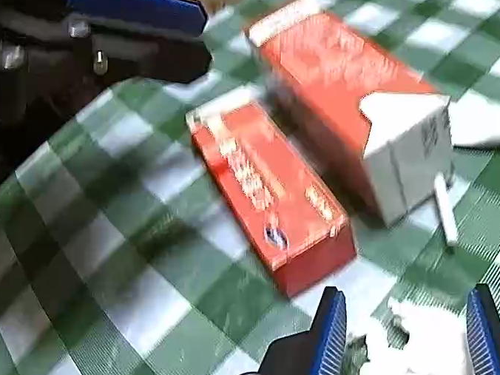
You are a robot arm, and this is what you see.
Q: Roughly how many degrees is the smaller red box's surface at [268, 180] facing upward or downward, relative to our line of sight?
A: Upward by 43 deg
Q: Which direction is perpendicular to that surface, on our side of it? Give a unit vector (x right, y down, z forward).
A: (-0.31, -0.64, -0.70)
